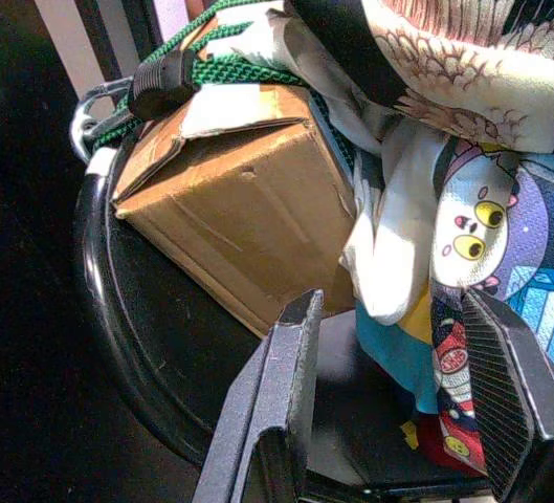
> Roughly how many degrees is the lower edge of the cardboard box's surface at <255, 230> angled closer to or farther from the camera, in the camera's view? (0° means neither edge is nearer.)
farther from the camera by 42°
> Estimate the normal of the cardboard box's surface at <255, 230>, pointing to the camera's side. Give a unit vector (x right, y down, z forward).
[0.03, 0.71, -0.71]
